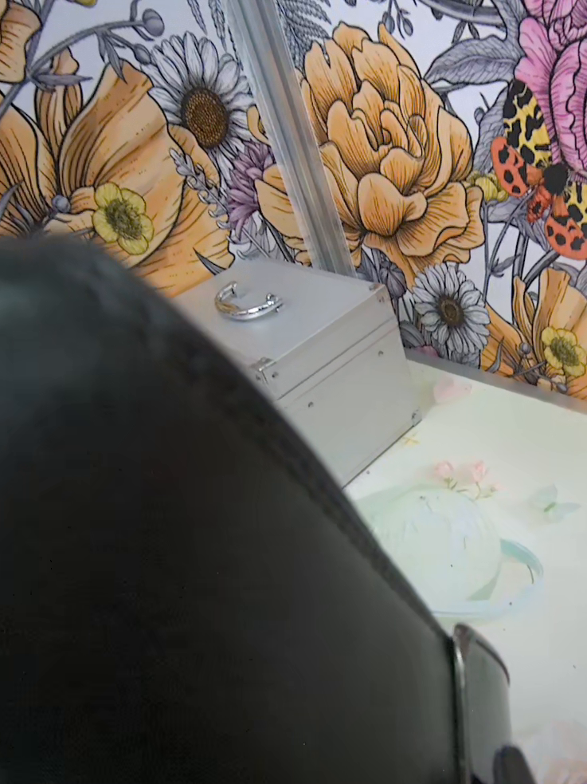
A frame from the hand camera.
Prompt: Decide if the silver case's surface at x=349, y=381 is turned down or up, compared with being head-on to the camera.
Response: Down

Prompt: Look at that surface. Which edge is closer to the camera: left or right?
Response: Left

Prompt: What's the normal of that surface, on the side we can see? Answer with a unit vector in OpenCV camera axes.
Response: x=0.54, y=0.26, z=-0.80

